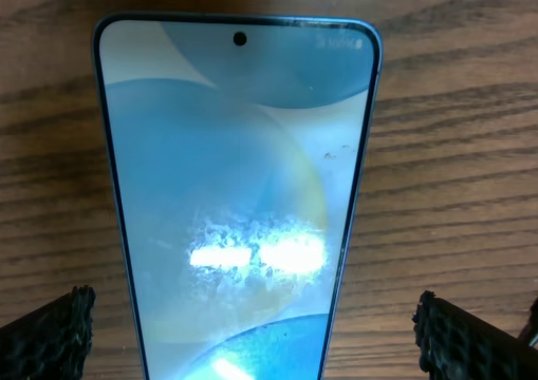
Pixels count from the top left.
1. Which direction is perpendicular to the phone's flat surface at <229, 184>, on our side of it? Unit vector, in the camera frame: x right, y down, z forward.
x=0.08, y=0.44, z=-0.89
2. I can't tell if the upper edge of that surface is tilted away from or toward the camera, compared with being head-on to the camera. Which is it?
Toward
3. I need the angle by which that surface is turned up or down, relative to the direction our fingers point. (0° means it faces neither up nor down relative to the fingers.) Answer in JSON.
{"direction": "none", "degrees": 0}
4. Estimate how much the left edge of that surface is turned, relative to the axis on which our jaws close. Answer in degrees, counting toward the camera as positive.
3
